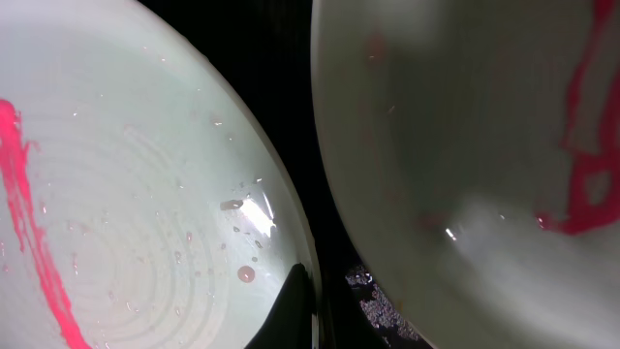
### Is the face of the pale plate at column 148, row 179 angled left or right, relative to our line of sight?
left

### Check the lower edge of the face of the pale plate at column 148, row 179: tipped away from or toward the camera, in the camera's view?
away from the camera

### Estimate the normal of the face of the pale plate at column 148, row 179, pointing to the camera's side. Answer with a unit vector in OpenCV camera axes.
(-0.15, 0.26, -0.95)

